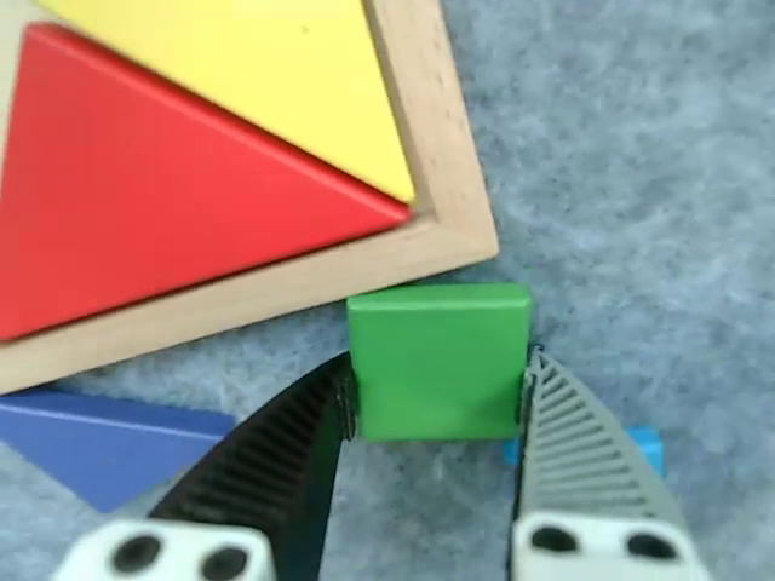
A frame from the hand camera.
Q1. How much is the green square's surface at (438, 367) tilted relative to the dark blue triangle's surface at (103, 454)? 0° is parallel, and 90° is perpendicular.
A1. 1°.

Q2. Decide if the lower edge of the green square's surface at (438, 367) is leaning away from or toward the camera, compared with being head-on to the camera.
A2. Away from the camera.

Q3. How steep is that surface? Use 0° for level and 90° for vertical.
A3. 1°.

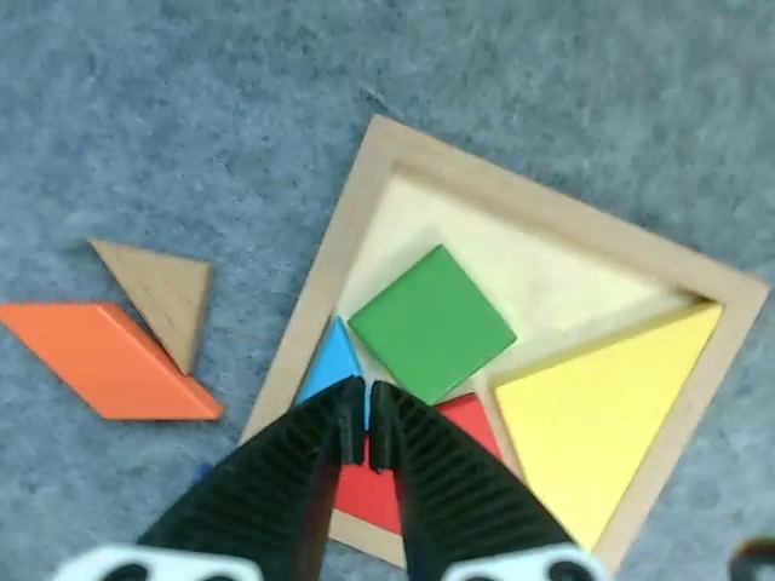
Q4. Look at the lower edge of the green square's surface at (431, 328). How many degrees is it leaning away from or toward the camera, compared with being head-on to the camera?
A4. Away from the camera by 12°.

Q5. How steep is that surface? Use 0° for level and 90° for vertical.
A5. 0°.

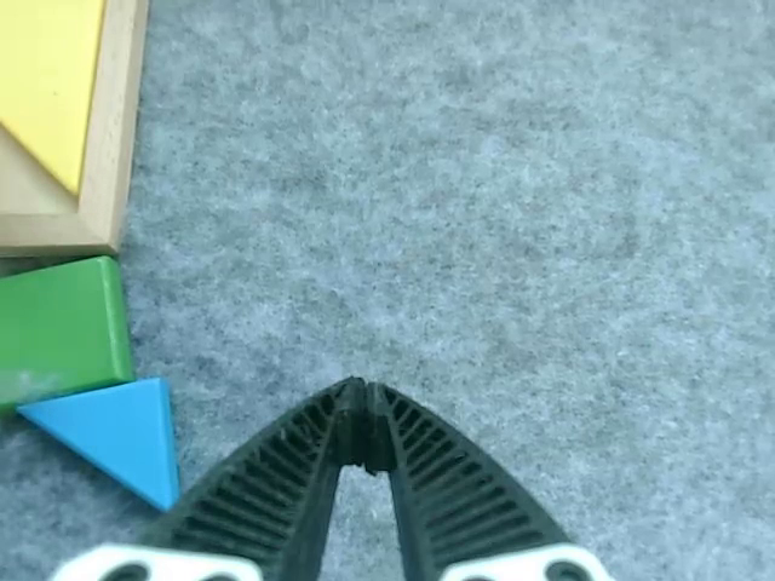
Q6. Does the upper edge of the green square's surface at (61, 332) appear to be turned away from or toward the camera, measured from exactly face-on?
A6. Away from the camera.

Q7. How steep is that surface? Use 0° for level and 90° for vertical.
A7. 1°.

